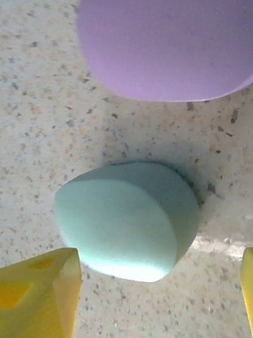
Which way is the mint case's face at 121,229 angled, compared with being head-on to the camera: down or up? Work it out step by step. Normal (right, down, forward): x=-0.61, y=0.32, z=-0.72
Result: Down.
